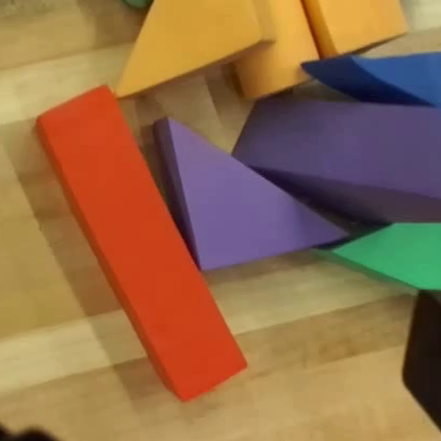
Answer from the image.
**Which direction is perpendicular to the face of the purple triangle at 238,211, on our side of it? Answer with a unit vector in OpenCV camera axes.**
(0.27, -0.03, -0.96)

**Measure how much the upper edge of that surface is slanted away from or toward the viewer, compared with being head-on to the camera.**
Away by 2°

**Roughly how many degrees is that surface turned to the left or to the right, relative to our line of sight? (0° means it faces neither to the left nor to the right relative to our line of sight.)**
Right by 17°

